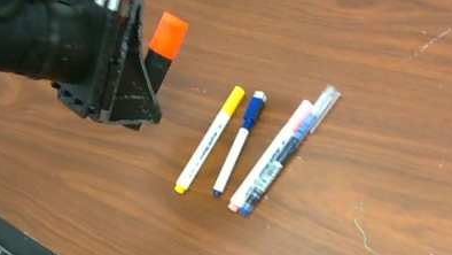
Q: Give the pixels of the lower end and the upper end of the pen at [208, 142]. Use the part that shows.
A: [177, 192] and [241, 87]
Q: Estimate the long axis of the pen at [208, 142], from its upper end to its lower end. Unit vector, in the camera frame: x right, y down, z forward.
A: x=-0.51, y=0.82, z=-0.25
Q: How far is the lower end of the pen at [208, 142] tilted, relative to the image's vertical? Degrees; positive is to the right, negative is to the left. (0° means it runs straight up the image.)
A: -31
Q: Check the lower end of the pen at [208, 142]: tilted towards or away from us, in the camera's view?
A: towards
